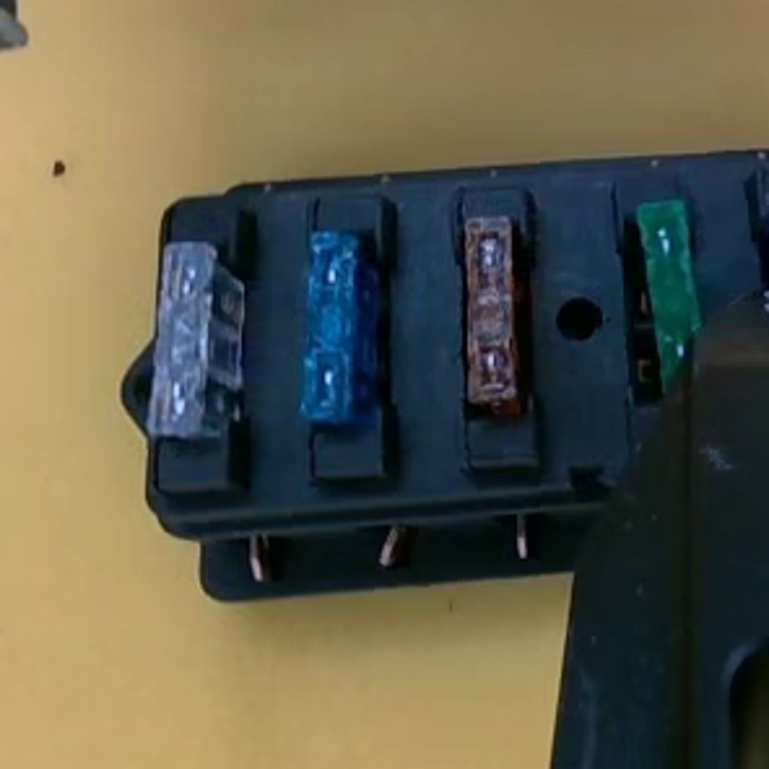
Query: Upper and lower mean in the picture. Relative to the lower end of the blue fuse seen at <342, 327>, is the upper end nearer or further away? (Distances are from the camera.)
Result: further away
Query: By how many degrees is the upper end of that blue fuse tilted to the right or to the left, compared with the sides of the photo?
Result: 0 degrees
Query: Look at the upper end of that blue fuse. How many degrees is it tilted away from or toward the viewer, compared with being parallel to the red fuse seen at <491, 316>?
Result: toward by 4 degrees
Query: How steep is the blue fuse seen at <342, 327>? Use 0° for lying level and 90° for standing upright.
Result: 1 degree
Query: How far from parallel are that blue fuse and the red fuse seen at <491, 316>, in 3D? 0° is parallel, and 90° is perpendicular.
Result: 4 degrees
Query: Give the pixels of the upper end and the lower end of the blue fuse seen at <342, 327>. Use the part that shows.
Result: <341, 232> and <343, 423>
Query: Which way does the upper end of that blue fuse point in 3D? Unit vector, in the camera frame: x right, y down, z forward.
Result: [-0.04, -0.98, 0.17]
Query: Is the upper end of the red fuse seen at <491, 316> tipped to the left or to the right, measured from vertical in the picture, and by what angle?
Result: left by 2 degrees
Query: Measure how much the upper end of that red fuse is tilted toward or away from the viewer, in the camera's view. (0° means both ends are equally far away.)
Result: away by 17 degrees
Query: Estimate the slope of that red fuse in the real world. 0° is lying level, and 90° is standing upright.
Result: 5 degrees
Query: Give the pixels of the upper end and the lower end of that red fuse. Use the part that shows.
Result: <487, 218> and <495, 416>
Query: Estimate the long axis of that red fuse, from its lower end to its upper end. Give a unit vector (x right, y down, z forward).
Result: [-0.02, -0.97, 0.24]
